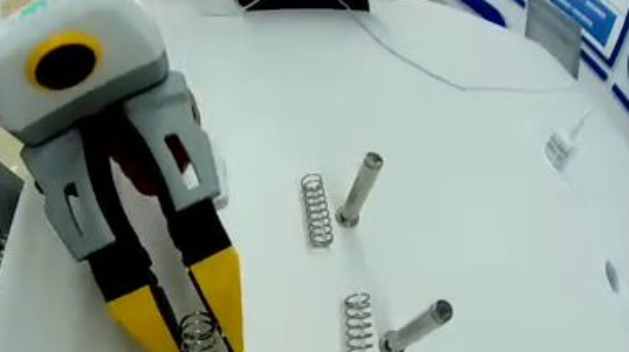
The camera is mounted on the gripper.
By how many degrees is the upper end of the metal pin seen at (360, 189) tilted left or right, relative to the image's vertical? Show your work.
Ends: upper (376, 153); lower (343, 225)
Result: right by 25°
